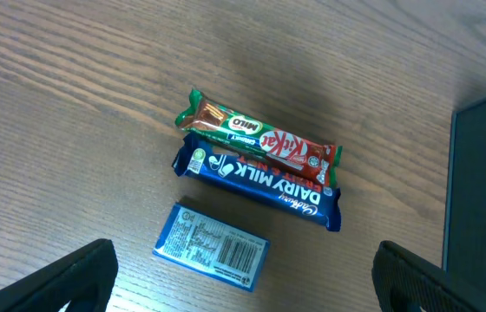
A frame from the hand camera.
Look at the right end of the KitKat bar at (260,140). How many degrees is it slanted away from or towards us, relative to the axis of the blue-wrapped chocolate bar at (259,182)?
1° towards
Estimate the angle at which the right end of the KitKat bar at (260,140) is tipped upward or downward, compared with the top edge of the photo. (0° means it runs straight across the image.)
22° down
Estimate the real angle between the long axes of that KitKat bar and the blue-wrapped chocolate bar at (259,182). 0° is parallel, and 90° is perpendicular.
1°
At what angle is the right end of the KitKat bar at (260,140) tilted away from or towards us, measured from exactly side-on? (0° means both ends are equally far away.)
5° away
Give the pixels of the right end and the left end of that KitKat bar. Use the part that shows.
(341,173) and (180,107)
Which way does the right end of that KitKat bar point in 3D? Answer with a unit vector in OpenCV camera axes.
(0.93, 0.37, 0.05)
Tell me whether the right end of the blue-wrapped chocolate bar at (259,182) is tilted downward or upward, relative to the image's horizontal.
down
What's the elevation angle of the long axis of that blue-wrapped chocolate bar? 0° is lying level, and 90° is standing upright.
0°
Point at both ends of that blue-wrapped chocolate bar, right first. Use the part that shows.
(345,215) and (178,151)
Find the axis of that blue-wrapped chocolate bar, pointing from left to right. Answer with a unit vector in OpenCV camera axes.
(0.93, 0.36, 0.06)
